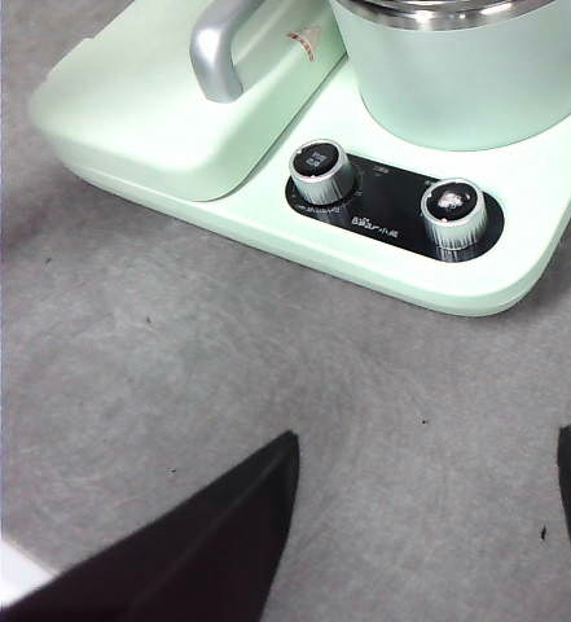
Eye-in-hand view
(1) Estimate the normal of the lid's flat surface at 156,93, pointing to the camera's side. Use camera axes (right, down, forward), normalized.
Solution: [-0.34, -0.48, -0.81]
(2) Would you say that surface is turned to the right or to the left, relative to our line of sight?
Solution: To the left
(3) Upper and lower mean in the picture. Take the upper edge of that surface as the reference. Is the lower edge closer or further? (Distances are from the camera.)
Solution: Closer
